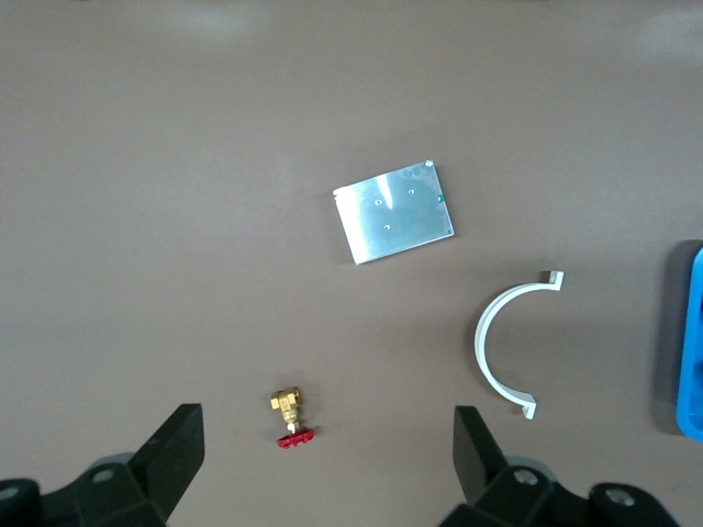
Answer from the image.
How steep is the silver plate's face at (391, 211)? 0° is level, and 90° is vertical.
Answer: 2 degrees
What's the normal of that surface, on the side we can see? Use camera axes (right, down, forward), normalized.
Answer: x=-0.05, y=0.11, z=-0.99
